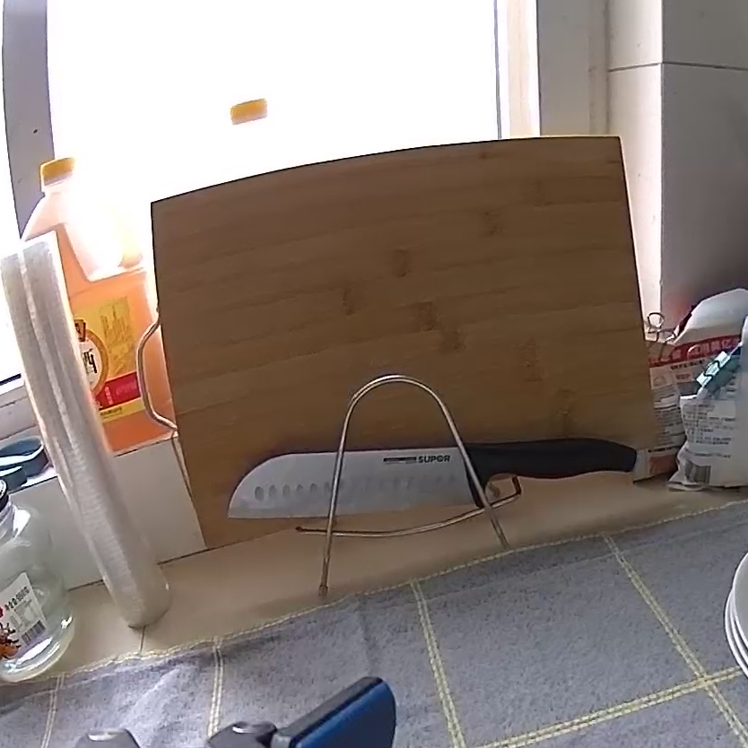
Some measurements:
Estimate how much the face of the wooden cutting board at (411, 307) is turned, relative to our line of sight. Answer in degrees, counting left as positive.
-5
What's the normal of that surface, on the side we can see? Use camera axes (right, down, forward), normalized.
x=0.04, y=0.00, z=-1.00
